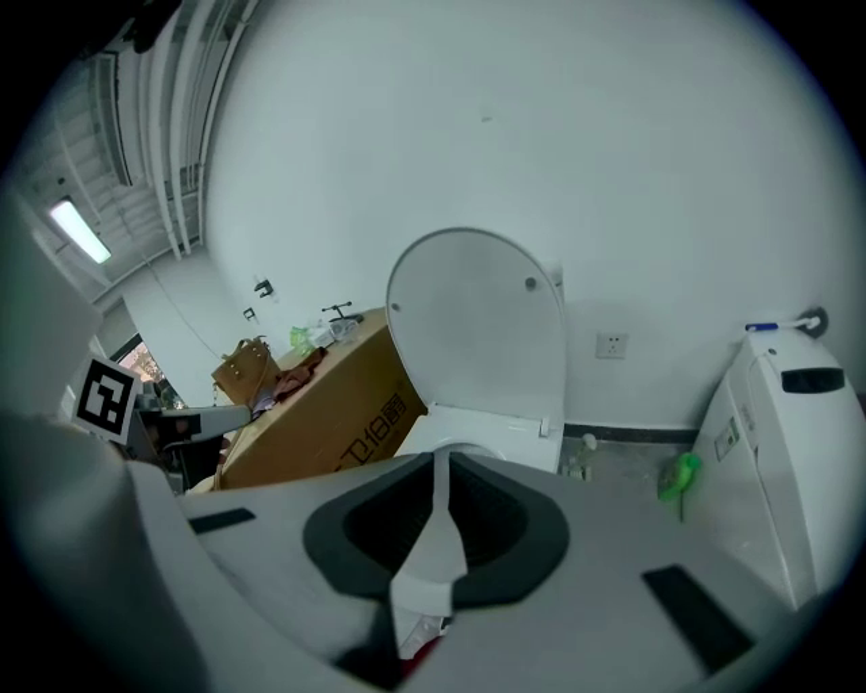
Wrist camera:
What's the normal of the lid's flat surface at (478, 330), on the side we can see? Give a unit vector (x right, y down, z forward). [-0.53, 0.48, -0.70]
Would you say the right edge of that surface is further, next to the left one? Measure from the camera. no
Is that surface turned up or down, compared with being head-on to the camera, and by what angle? 26 degrees down
